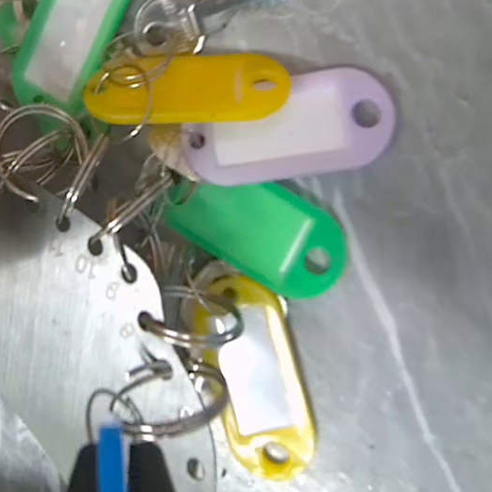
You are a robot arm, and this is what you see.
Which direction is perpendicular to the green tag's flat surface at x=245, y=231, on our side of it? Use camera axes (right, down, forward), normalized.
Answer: [-0.12, 0.26, -0.96]
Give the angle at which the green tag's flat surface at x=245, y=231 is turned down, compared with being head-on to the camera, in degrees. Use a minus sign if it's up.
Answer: 14
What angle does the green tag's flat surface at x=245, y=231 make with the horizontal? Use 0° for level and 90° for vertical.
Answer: 2 degrees
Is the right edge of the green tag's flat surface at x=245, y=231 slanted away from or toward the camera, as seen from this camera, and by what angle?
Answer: toward the camera by 7 degrees
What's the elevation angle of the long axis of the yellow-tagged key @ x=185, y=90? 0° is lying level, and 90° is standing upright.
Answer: 4 degrees
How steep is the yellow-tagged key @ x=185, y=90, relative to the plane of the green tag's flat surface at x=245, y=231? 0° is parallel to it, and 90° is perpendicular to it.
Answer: 3 degrees
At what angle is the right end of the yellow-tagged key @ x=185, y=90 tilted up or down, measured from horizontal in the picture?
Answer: up by 4 degrees
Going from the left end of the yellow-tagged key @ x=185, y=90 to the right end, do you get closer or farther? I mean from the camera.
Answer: closer
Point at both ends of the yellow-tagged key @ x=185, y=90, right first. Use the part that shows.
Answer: x=290, y=83 and x=84, y=97
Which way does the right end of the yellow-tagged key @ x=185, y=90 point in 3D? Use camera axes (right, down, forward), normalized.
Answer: [1.00, -0.02, -0.08]
